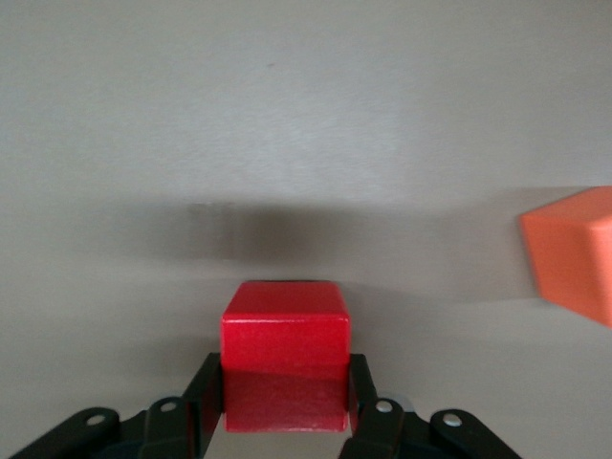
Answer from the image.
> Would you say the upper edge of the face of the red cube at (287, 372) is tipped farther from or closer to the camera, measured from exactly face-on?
Closer to the camera.
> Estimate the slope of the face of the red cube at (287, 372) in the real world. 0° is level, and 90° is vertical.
2°.
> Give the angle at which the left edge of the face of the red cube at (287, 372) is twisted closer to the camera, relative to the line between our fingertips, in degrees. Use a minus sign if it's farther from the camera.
2
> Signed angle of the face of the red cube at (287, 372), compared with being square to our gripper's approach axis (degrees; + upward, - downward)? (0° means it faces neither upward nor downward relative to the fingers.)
-2
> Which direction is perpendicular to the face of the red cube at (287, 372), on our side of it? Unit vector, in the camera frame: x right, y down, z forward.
[0.02, 0.11, -0.99]
